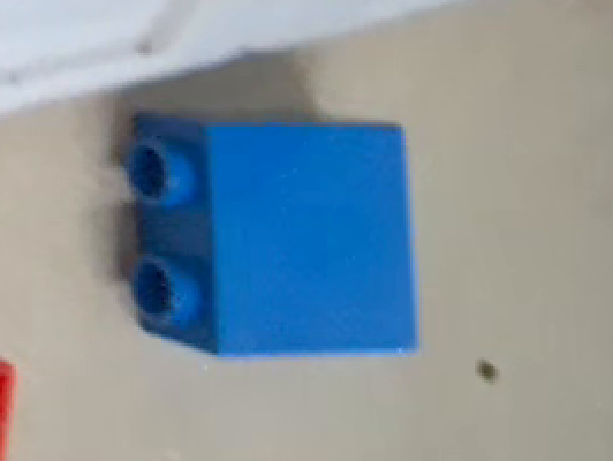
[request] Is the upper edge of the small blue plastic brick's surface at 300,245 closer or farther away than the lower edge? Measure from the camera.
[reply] closer
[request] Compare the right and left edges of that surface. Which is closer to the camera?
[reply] left
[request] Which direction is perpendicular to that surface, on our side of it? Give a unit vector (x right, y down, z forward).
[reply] x=0.69, y=0.10, z=-0.72
